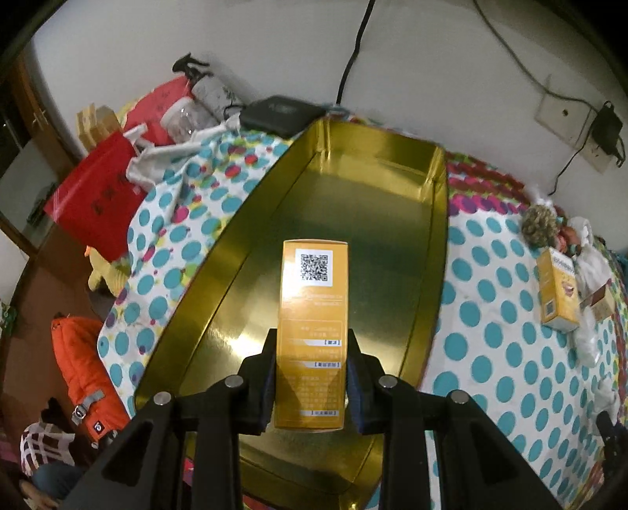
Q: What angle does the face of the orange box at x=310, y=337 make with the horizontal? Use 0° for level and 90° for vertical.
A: 11 degrees.
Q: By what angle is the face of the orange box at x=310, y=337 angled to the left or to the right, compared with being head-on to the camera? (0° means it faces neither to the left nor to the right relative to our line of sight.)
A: 0 degrees.
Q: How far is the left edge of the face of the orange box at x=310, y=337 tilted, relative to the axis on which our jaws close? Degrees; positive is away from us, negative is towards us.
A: 1
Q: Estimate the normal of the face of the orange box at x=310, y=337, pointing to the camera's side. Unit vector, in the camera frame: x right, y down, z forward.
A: x=0.01, y=-0.35, z=-0.94
